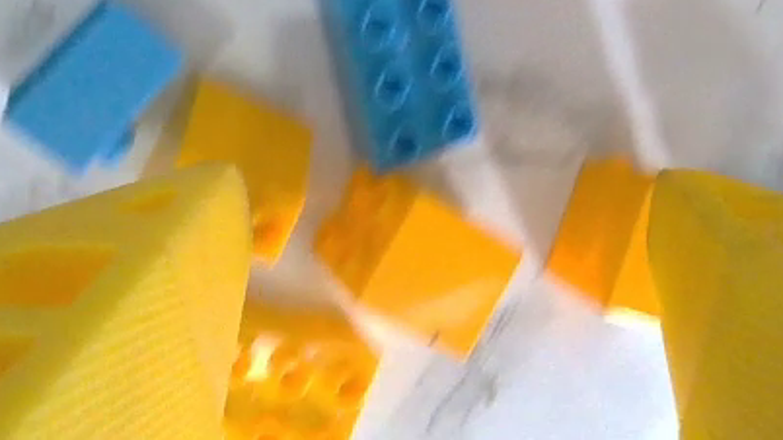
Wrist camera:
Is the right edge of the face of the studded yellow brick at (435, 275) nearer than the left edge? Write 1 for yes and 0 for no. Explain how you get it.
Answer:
Normal (right, down, forward): x=0.38, y=0.31, z=-0.87
Result: 0
